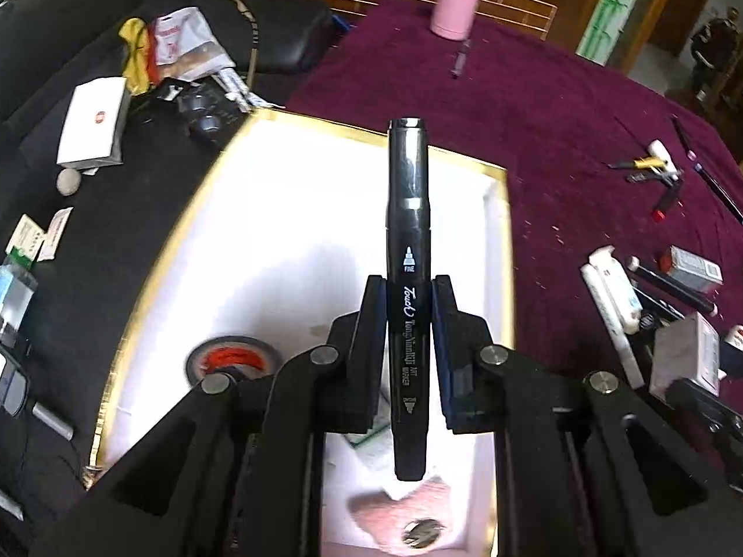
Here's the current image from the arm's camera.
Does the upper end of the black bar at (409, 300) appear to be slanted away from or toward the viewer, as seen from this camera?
Toward
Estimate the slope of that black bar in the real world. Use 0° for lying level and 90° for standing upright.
39°
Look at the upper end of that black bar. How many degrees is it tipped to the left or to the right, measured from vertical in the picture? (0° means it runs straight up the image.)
0°
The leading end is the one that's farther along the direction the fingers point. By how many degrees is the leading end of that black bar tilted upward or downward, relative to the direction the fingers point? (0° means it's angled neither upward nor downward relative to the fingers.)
Up by 73°
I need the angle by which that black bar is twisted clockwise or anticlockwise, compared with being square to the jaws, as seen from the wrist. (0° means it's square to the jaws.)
Anticlockwise by 1°
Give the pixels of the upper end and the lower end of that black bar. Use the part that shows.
(408, 118) and (409, 480)
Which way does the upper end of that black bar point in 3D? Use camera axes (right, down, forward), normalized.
x=-0.01, y=-0.98, z=-0.21
